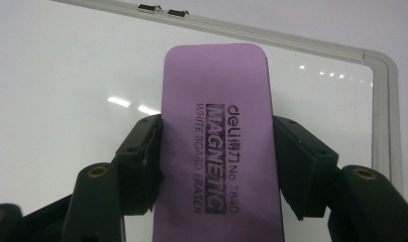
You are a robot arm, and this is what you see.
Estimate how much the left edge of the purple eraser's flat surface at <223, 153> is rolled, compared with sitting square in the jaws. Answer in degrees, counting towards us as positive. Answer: -5
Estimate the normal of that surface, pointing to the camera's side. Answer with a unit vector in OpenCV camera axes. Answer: (-0.03, -0.24, -0.97)
